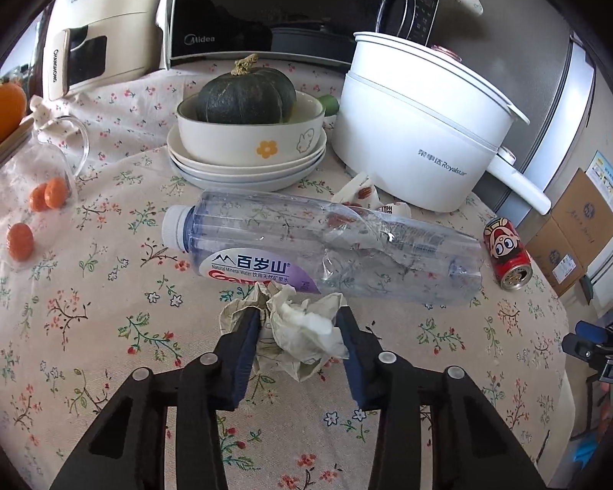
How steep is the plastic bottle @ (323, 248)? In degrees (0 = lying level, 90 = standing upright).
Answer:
1 degree
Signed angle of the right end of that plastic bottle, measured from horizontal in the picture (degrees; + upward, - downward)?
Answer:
-9
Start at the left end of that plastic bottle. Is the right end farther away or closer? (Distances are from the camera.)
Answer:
farther away
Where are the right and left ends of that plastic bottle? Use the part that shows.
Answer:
(482, 276) and (162, 223)
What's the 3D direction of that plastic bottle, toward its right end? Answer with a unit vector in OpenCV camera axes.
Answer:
[0.98, 0.16, 0.09]
